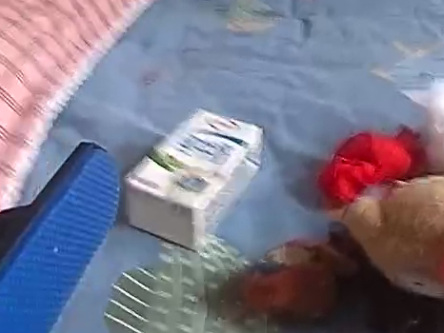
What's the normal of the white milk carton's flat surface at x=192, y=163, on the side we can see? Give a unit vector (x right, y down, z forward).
x=0.06, y=-0.81, z=-0.58
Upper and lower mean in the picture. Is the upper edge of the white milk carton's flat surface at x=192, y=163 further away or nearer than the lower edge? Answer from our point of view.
further away
